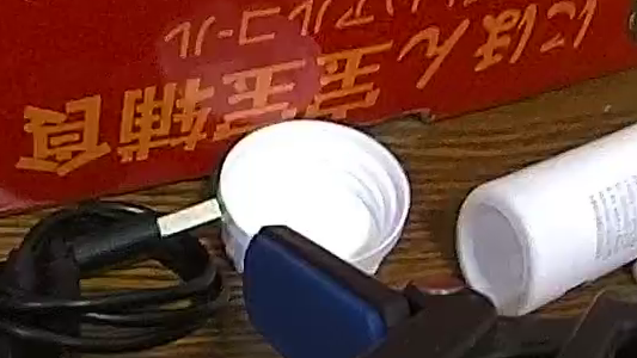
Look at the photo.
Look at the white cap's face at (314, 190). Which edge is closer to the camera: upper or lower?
lower
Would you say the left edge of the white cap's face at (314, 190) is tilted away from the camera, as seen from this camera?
no
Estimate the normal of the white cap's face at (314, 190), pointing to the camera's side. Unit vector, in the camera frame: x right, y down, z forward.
(0.20, -0.66, -0.73)
